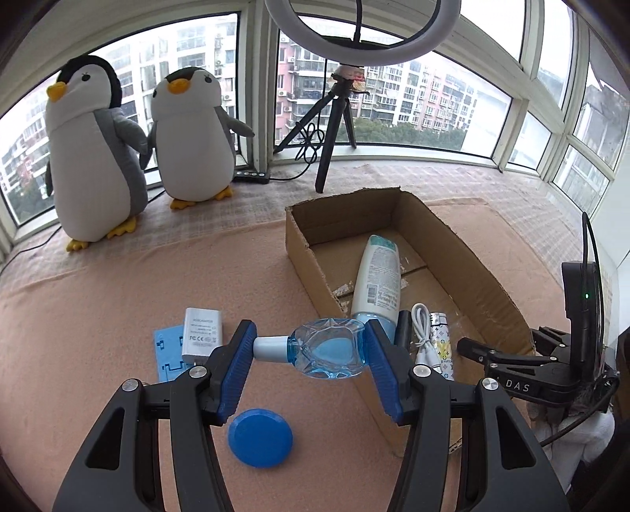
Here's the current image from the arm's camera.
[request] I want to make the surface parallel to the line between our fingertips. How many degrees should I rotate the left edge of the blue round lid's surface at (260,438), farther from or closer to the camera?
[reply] Turn it 3° farther from the camera.
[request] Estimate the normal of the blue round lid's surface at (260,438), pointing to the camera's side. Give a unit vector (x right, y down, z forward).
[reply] [0.09, -0.68, -0.73]
